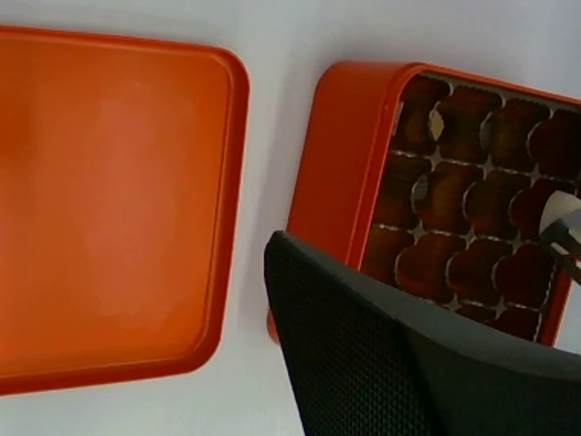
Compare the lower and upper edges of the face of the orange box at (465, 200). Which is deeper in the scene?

The lower edge

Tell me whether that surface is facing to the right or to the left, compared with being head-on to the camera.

To the right

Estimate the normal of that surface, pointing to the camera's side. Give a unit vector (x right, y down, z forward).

[0.56, 0.26, -0.79]

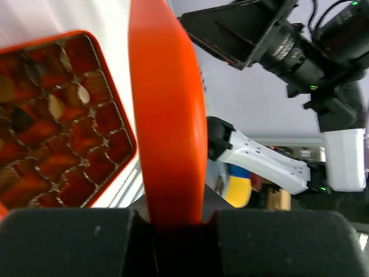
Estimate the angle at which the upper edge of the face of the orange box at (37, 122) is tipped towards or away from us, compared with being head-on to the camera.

1 degree towards us

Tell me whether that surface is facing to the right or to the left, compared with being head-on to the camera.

To the right

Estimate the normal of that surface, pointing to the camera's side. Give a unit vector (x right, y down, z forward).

[0.90, 0.05, -0.42]

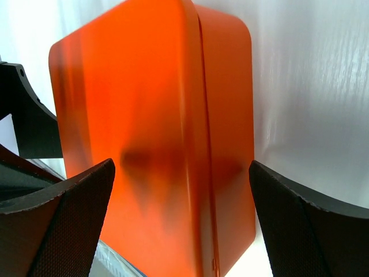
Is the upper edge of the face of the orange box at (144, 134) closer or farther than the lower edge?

Closer

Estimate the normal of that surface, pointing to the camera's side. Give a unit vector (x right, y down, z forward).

[-0.68, 0.17, -0.71]

